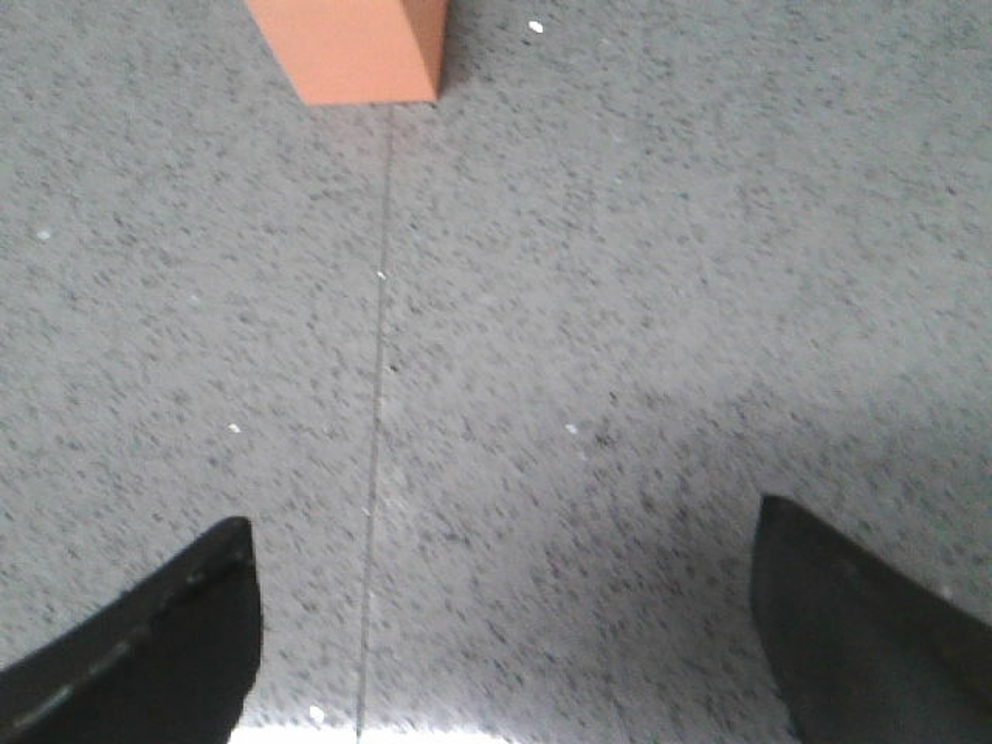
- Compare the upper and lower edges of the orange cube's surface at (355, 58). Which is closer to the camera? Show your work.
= Normal (right, down, forward): x=-0.06, y=0.95, z=-0.32
Result: Upper.
